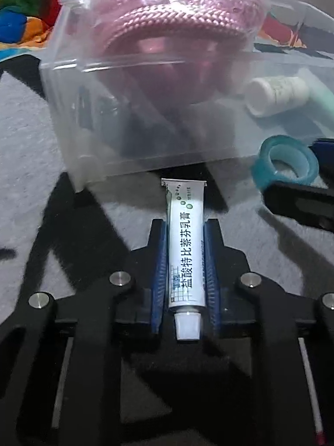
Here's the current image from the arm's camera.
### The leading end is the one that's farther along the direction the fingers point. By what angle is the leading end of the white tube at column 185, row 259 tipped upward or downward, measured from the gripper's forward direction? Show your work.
Ends: upper column 184, row 178; lower column 186, row 340
Axis, lower to upper (right, down, forward): (0.03, -0.90, 0.43)
Fingers: (0.06, -0.48, 0.88)
Result: 36 degrees upward

